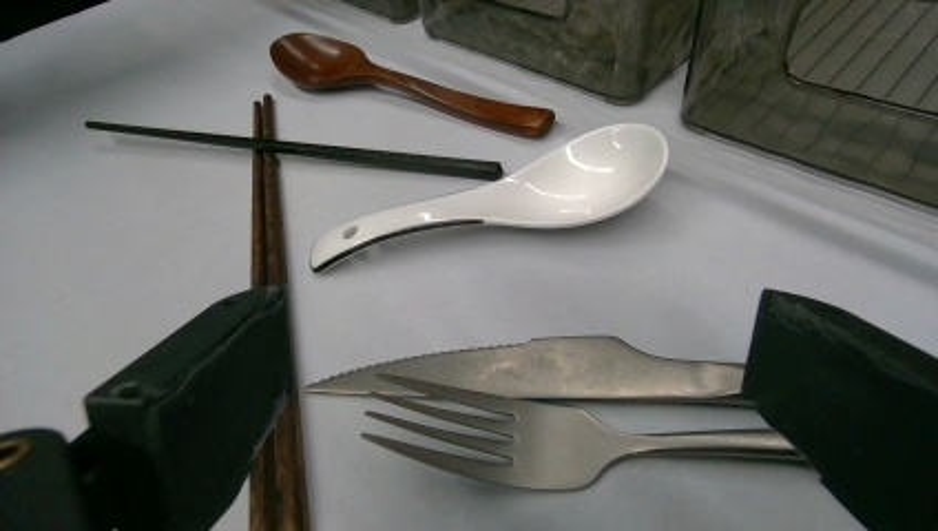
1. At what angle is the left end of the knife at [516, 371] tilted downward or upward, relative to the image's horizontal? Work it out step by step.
Ends: left [307, 372]; right [742, 370]
Result: 0 deg.
